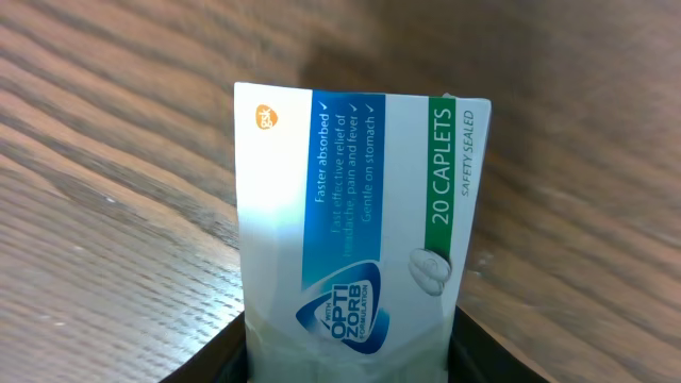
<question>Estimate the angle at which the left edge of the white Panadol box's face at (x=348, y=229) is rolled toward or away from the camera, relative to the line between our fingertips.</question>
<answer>1 degree away</answer>
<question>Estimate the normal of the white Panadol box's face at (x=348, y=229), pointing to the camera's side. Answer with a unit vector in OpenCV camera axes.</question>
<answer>x=-0.03, y=0.06, z=-1.00</answer>
